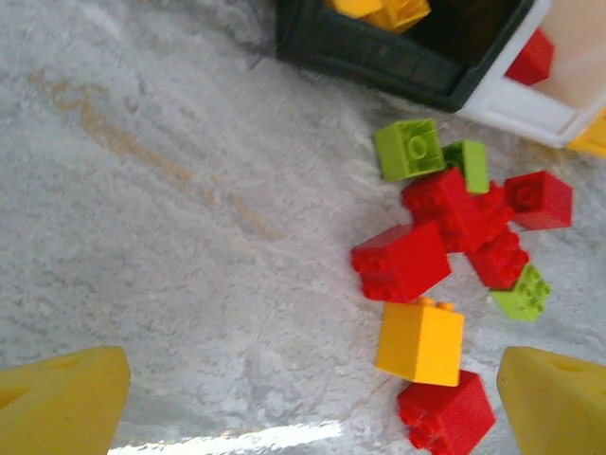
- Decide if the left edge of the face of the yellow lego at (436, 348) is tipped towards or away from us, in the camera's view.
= Towards us
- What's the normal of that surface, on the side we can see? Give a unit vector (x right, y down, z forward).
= (0.43, -0.12, -0.89)
